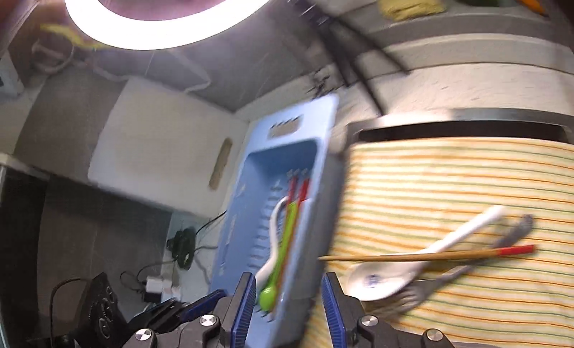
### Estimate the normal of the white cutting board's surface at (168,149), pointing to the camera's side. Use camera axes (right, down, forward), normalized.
x=0.59, y=-0.07, z=-0.81

